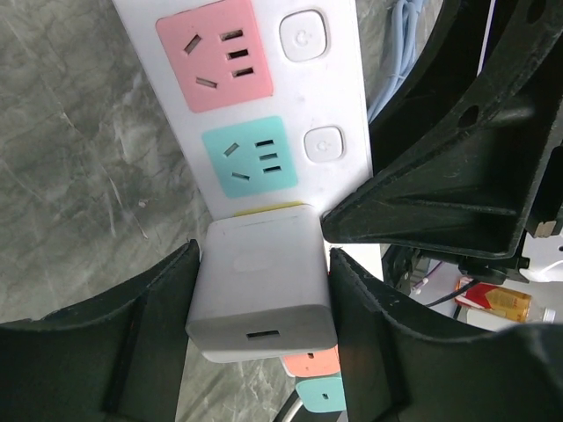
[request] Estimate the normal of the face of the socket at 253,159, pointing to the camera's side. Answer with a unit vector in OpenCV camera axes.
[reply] [0.01, 0.61, -0.79]
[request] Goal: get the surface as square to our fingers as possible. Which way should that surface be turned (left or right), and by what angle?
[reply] Turn it left by 1 degree.
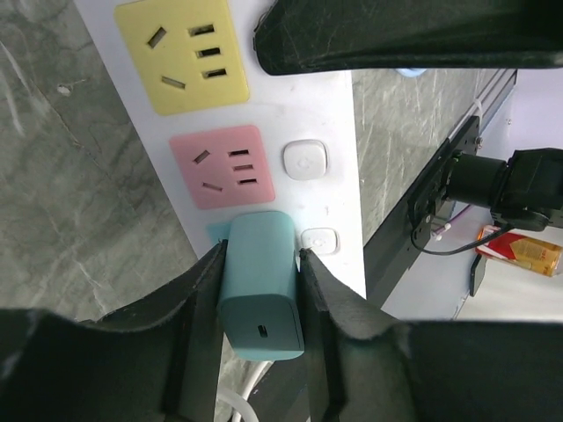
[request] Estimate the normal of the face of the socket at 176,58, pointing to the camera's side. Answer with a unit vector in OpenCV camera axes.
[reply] [-0.11, 0.65, -0.75]
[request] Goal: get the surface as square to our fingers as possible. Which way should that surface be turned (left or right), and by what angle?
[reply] Turn it right by 6 degrees.
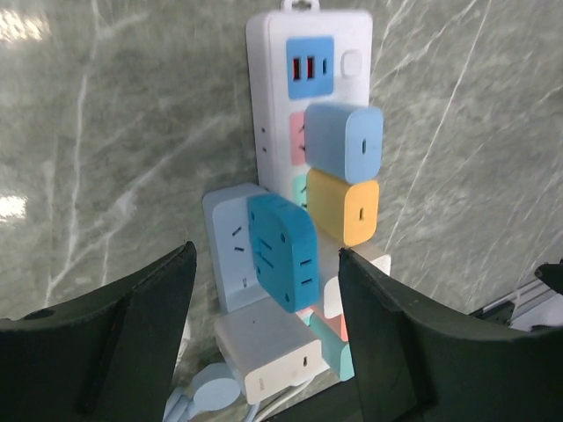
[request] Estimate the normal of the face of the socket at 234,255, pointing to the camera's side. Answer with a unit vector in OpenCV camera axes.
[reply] [0.44, 0.34, -0.83]
